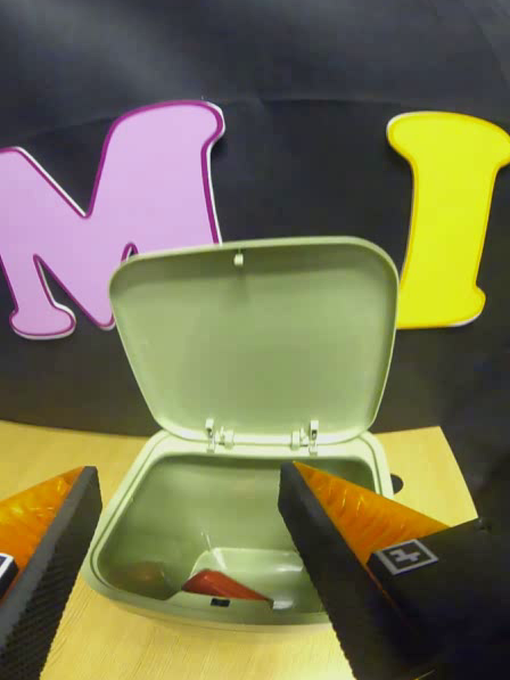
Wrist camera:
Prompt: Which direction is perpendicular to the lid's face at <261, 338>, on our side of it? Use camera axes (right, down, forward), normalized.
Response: x=-0.12, y=0.57, z=-0.81

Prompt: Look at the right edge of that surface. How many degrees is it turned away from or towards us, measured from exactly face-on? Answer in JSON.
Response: {"direction": "towards", "degrees": 7}

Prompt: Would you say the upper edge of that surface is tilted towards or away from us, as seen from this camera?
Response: towards

